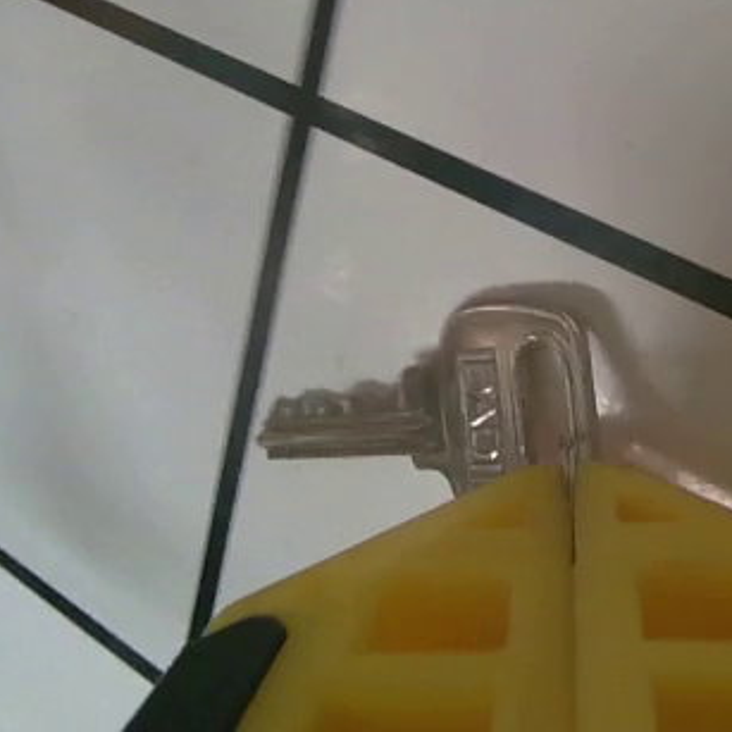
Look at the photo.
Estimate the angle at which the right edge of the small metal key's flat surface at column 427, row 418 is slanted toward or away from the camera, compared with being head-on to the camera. 36 deg toward
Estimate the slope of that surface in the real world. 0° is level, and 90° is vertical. 1 deg
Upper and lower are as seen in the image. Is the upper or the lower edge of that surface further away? lower
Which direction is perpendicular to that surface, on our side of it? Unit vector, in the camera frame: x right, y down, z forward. (-0.59, 0.35, -0.72)
